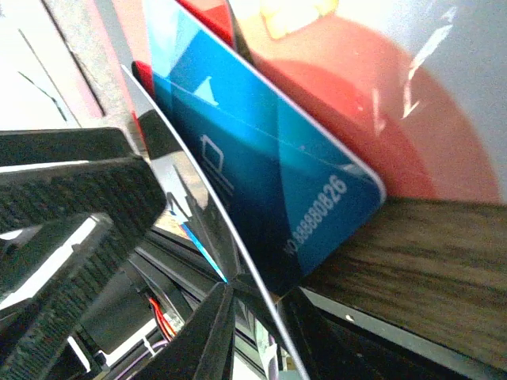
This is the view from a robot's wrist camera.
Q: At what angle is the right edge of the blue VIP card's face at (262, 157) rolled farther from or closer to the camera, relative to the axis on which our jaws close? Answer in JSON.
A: {"direction": "closer", "degrees": 44}
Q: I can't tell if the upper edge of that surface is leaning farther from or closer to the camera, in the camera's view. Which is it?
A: closer
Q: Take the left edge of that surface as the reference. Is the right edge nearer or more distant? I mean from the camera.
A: nearer
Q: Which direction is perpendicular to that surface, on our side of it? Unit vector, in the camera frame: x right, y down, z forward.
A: (-0.70, 0.48, -0.53)
